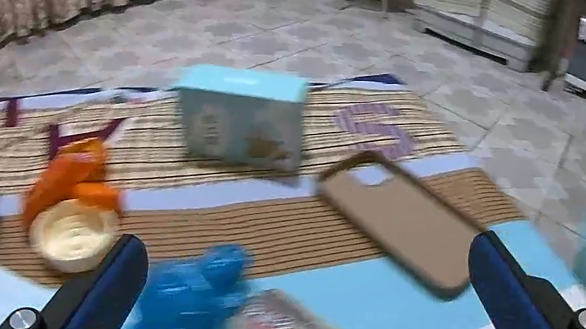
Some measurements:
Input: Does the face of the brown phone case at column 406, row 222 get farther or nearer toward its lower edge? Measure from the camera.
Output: Nearer
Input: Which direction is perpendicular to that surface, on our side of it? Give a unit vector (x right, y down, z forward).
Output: x=0.04, y=-0.79, z=-0.62
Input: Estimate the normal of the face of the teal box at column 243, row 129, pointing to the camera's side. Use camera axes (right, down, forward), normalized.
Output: x=-0.21, y=0.56, z=-0.81
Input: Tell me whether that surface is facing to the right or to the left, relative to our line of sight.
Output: Left
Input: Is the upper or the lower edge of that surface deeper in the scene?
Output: Lower
